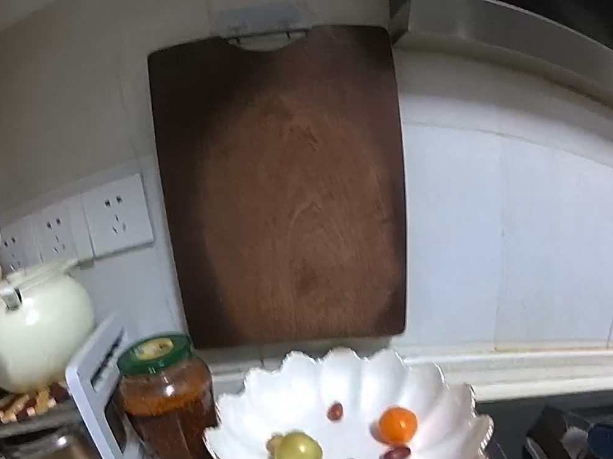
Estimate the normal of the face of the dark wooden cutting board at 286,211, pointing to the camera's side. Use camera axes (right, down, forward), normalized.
x=0.03, y=0.11, z=-0.99
